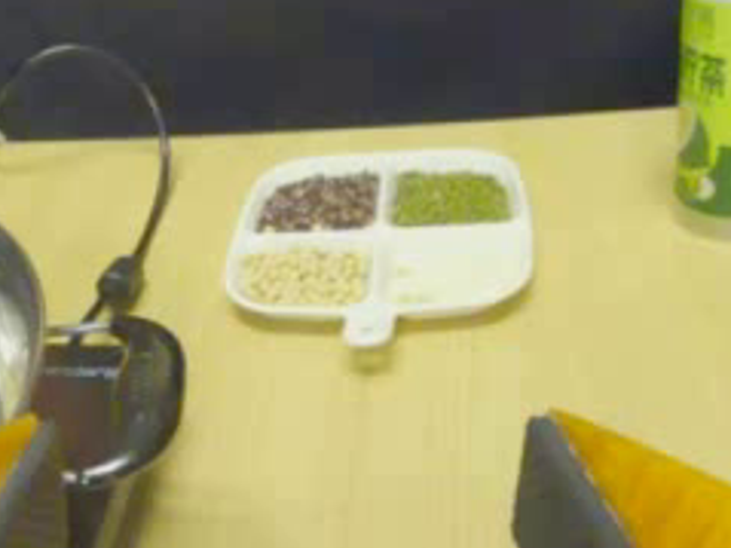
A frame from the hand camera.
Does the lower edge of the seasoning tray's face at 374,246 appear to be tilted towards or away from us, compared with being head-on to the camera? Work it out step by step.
Normal (right, down, forward): (-0.08, -0.76, -0.65)
Result: towards
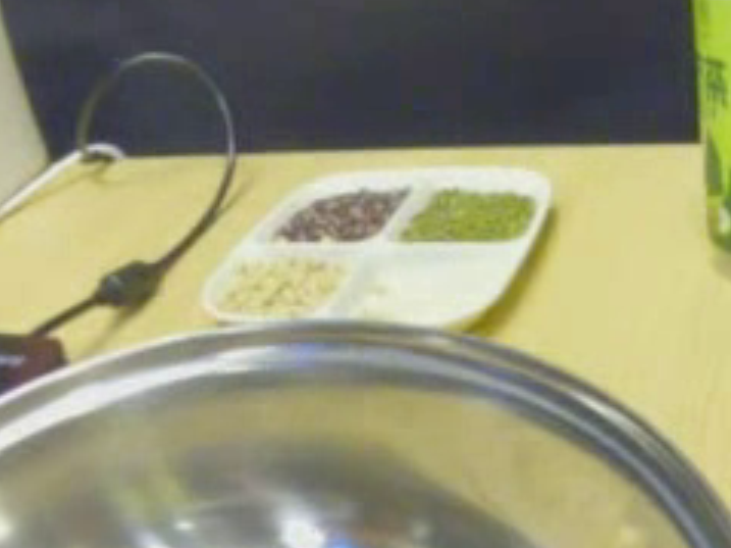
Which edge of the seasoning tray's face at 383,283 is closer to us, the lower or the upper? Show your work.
Normal (right, down, forward): (-0.21, -0.84, -0.51)
Result: lower
